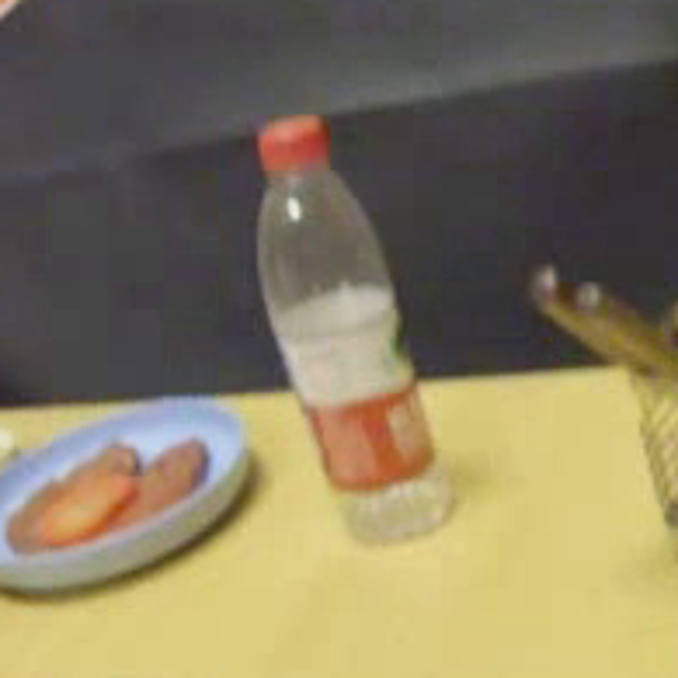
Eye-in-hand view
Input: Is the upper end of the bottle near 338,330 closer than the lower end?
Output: Yes.
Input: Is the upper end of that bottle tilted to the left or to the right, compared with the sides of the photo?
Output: Left.
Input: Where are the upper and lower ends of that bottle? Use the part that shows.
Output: 287,118 and 406,538
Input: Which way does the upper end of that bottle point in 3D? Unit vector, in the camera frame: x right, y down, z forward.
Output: [-0.25, -0.94, -0.22]
